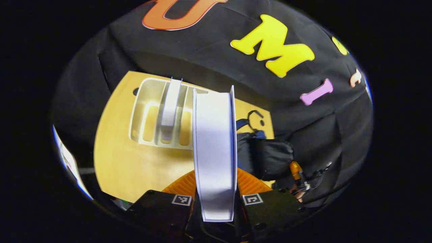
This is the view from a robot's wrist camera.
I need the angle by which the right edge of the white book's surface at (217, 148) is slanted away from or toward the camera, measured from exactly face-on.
2 deg away.
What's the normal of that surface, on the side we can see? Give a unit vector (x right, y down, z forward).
[0.02, -0.18, -0.98]
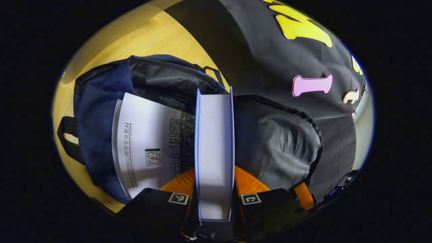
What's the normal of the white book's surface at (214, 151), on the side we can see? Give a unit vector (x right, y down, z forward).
[-0.05, -0.29, -0.96]
